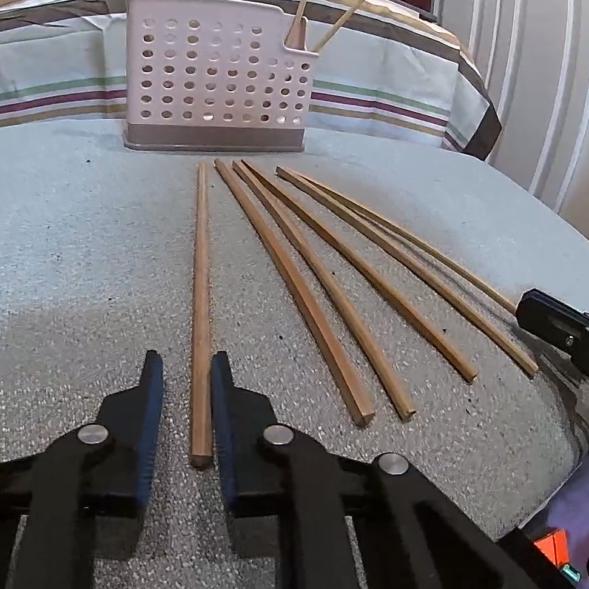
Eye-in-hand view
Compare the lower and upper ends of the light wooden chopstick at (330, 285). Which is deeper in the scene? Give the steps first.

Ends: upper (236, 160); lower (412, 417)
Axis, lower to upper (right, down, forward): x=-0.38, y=-0.64, z=0.67
Result: The upper end.

